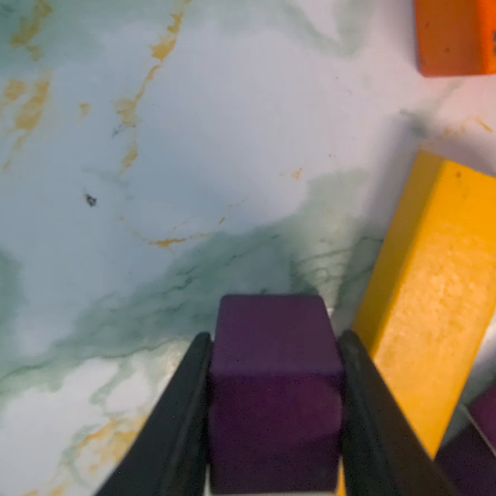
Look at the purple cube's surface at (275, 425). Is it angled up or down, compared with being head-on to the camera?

Down.

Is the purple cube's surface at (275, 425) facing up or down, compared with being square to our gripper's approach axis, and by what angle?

Up by 23°.

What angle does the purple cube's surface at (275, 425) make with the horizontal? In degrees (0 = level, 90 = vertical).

4°.

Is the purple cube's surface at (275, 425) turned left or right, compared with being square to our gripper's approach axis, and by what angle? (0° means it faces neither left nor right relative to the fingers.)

Right by 5°.

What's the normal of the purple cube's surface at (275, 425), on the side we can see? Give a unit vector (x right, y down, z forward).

[0.03, 0.33, -0.94]

